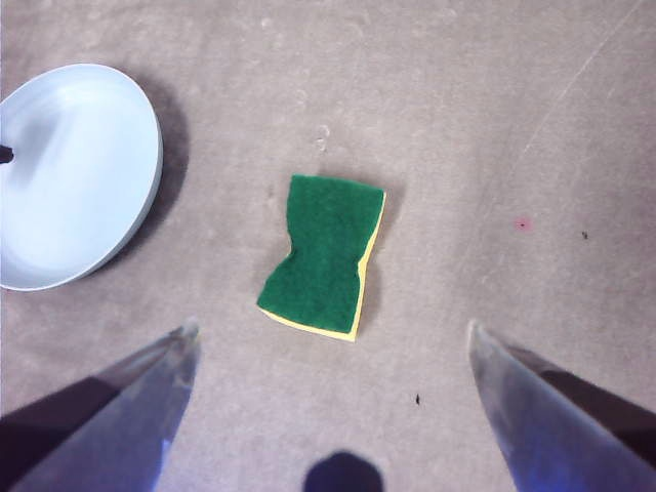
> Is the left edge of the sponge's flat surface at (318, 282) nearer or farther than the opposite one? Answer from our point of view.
Farther
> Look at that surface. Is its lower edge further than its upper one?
Nope
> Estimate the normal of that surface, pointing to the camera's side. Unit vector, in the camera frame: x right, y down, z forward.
(-0.28, -0.31, -0.91)
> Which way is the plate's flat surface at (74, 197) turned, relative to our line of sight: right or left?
Left
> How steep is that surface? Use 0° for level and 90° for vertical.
1 deg
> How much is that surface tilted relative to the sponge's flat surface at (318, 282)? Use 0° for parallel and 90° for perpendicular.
4 deg
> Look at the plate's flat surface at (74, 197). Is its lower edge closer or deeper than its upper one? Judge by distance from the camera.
Closer
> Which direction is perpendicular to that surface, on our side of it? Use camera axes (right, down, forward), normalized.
(-0.23, -0.25, -0.94)
